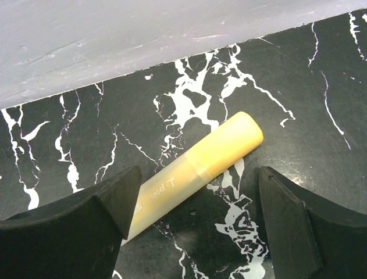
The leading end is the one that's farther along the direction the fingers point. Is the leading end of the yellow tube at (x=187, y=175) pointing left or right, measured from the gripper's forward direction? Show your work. Ends: right (x=253, y=120); left (x=115, y=235)
Axis, left to right (right, down, forward): (0.76, -0.64, -0.13)
Fingers: (0.06, -0.76, 0.65)
Result: Right
